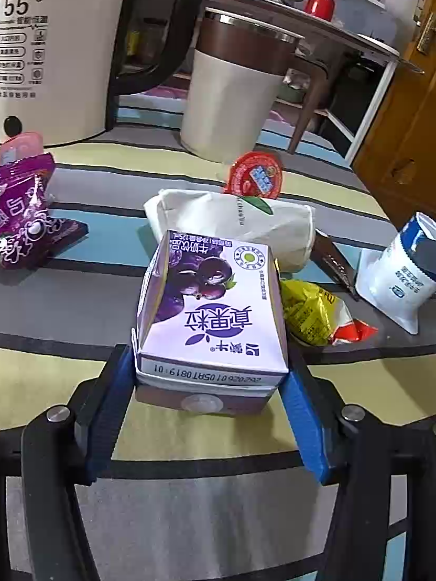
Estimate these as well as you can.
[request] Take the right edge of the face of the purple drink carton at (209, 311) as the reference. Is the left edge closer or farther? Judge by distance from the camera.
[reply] Closer
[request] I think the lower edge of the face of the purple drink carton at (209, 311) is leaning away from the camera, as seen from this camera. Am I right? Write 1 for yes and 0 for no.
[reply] 0
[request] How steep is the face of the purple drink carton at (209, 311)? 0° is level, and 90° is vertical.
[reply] 6°
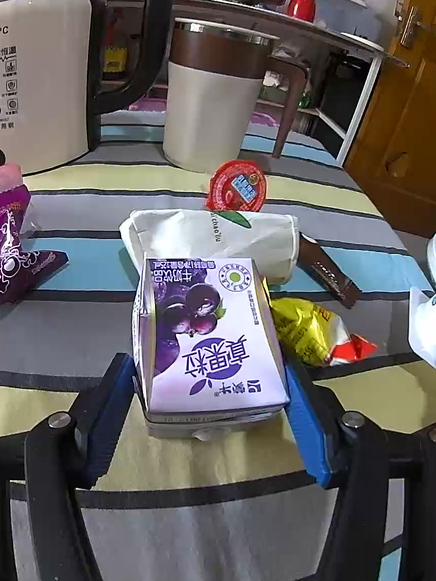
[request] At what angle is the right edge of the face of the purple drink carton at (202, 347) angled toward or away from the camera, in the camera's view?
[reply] 6° away
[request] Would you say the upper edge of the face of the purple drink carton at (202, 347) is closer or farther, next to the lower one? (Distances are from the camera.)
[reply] Farther
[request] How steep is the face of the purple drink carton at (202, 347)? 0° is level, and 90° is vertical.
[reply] 6°
